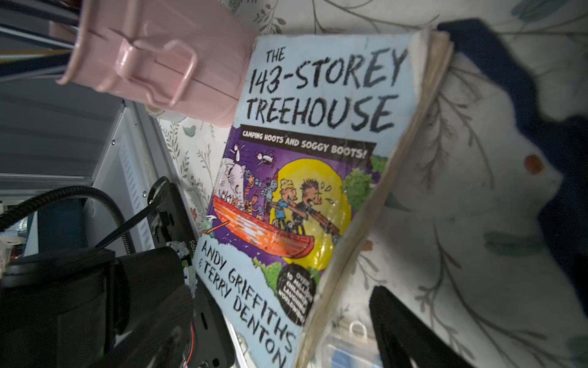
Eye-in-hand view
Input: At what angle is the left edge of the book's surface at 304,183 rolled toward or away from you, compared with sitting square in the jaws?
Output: 41° away from me.
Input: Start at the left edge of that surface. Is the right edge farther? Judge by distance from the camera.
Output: No.
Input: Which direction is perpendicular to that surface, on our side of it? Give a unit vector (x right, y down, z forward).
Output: (-0.61, -0.05, -0.79)
